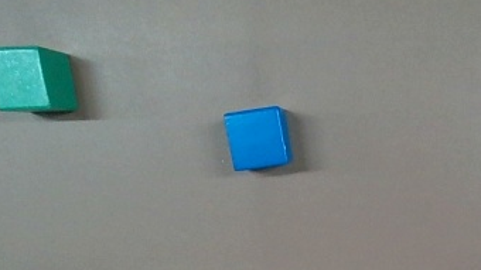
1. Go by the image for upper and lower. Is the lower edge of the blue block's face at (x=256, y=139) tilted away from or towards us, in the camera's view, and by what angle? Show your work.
Normal (right, down, forward): x=-0.22, y=0.00, z=-0.97
Result: 0°
